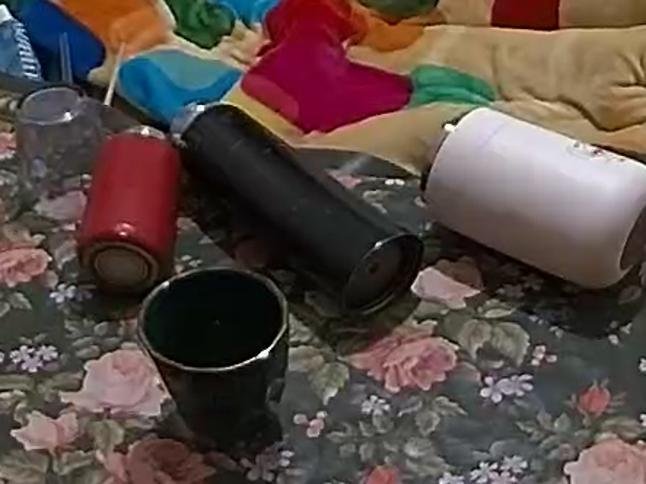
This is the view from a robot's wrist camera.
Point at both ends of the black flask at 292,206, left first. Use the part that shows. 187,110 and 400,297
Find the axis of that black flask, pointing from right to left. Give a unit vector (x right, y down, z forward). (-0.60, -0.55, 0.58)
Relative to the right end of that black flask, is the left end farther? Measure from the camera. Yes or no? Yes.
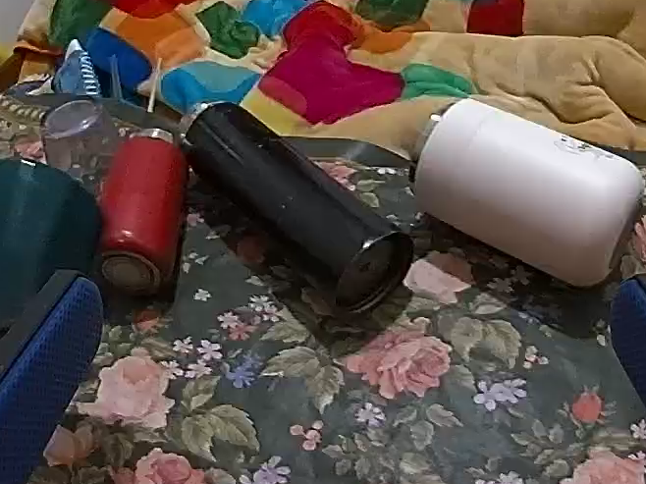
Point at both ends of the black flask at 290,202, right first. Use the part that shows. 393,292 and 190,110
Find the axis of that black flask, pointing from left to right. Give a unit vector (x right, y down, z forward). (0.61, 0.55, -0.57)
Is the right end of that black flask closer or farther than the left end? Closer.
